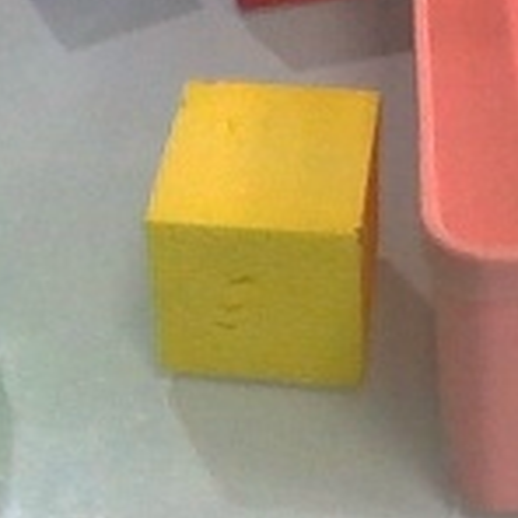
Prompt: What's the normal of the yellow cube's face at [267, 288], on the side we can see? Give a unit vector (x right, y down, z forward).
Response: [-0.17, 0.70, -0.69]

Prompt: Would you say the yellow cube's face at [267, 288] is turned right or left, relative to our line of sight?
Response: left

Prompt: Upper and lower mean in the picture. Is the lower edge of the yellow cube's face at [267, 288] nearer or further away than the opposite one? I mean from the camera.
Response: further away

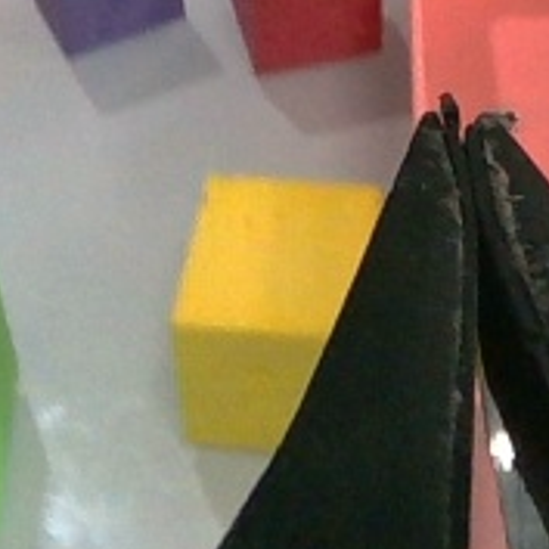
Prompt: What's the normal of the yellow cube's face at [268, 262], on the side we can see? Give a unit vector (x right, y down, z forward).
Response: [-0.05, -0.64, -0.77]

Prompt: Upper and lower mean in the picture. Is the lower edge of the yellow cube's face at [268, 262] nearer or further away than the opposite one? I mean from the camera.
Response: nearer

